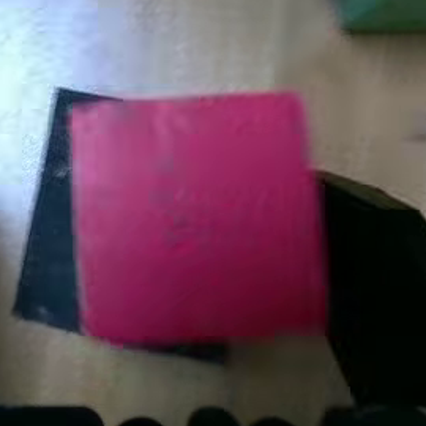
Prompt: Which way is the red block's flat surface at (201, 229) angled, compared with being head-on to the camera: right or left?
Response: right

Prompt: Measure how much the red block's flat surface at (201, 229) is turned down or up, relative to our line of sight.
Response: down by 1°

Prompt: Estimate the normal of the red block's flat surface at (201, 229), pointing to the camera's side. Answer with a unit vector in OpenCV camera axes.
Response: (0.17, -0.01, -0.98)

